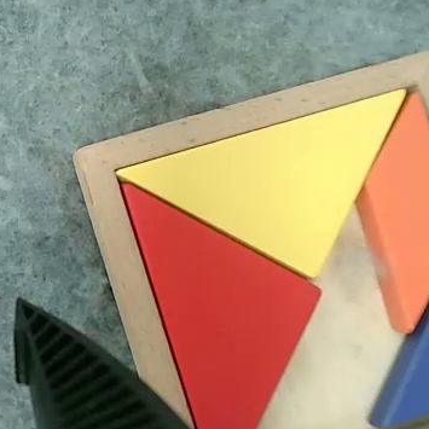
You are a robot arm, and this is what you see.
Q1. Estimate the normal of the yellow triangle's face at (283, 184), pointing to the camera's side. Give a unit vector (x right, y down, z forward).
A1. x=0.30, y=-0.20, z=-0.93

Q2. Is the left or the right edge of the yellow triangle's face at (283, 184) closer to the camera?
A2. Left

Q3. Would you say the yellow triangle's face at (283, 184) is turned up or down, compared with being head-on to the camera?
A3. Up

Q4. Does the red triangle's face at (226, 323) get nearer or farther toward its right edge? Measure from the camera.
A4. Farther

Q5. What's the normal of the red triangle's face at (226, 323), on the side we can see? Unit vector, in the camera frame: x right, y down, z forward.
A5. x=0.30, y=-0.18, z=-0.94

